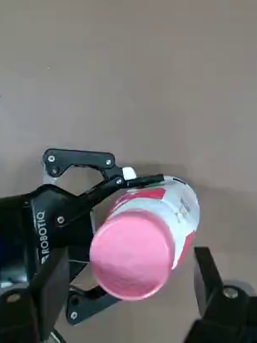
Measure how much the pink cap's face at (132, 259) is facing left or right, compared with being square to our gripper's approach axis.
left by 5°
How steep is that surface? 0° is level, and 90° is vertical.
6°
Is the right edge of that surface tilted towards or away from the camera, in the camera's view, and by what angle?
towards by 9°
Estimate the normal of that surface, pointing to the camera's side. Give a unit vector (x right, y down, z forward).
[-0.16, -0.04, -0.99]
